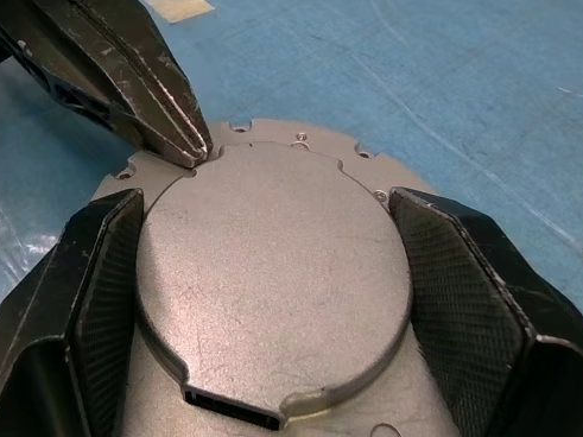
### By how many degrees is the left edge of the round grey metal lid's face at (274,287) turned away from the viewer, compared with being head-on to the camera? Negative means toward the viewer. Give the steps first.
Normal (right, down, forward): [0.11, -0.60, -0.79]
Result: -6

